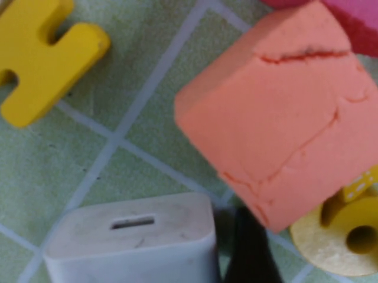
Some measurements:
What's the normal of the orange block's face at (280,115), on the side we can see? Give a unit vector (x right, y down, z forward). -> x=0.00, y=0.26, z=-0.97
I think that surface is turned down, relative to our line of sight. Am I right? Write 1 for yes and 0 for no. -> 1
